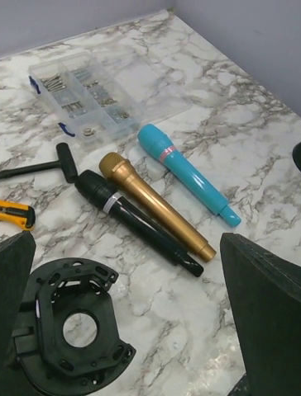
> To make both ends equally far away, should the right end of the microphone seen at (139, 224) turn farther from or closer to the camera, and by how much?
turn it 4 deg farther from the camera
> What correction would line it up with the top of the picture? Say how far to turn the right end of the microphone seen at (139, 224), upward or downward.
turn it 39 deg up
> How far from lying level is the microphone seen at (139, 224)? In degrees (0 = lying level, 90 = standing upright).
4 deg
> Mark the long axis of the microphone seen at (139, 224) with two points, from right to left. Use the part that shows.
(201, 274) and (79, 175)
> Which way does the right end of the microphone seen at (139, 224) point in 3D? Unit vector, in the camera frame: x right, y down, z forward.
(0.78, 0.62, -0.10)
